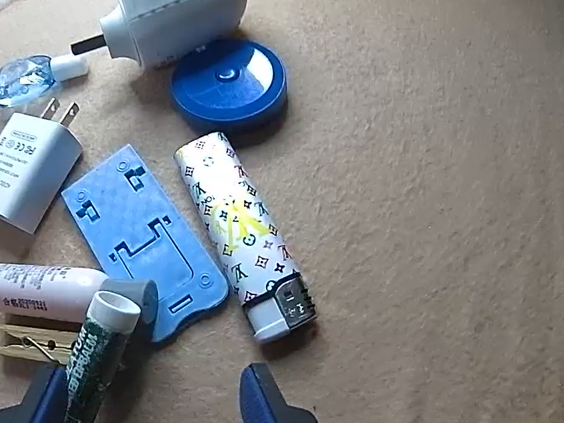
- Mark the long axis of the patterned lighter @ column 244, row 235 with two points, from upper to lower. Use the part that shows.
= column 192, row 140 and column 292, row 333
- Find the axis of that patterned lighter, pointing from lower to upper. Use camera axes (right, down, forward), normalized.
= [-0.47, -0.81, 0.35]
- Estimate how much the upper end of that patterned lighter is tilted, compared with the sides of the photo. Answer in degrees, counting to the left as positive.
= 27
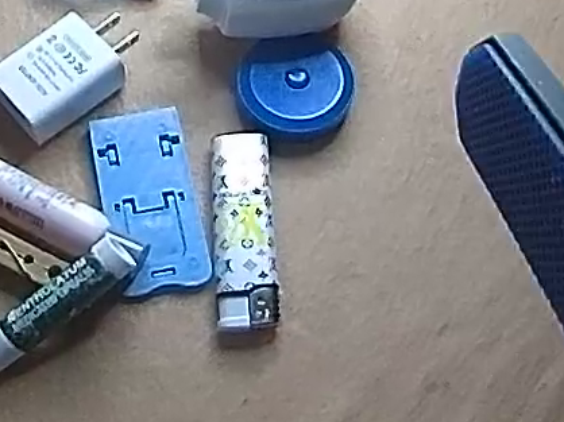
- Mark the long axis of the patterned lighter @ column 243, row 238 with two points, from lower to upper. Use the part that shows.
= column 248, row 343 and column 237, row 132
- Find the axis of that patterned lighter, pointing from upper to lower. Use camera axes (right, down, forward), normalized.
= [0.09, 0.94, -0.33]
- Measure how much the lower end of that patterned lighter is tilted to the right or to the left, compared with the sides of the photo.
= to the right by 3 deg
